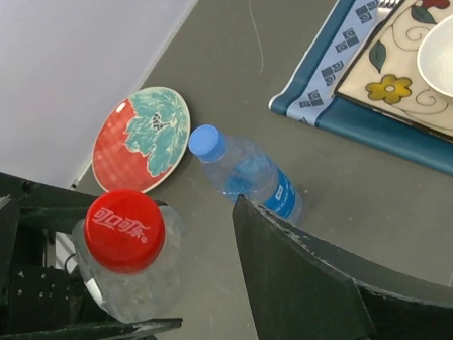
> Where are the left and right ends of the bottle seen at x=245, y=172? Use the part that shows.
x=191, y=134 and x=304, y=213
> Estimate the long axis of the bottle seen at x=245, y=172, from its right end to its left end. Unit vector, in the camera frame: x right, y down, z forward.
x=-0.57, y=-0.39, z=-0.72
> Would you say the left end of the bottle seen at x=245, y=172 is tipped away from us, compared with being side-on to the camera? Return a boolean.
False
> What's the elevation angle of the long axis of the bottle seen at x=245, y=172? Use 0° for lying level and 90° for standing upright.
80 degrees
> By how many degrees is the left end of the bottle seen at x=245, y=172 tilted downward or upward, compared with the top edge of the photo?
Up by 35 degrees
